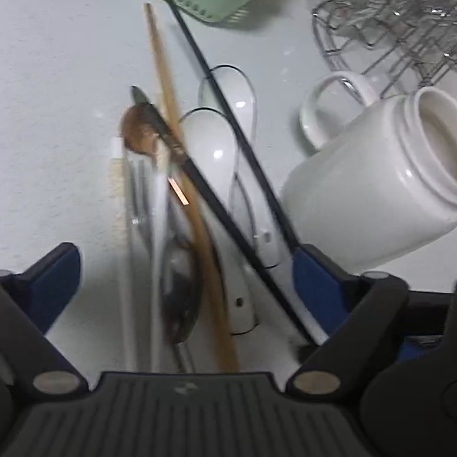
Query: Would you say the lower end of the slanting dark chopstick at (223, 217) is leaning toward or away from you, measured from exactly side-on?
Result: away from me
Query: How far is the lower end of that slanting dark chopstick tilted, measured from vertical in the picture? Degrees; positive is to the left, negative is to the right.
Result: -35
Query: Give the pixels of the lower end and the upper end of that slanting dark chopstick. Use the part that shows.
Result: (314, 346) and (132, 86)
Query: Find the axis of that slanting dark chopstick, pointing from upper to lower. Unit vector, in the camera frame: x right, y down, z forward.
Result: (0.57, 0.81, 0.16)
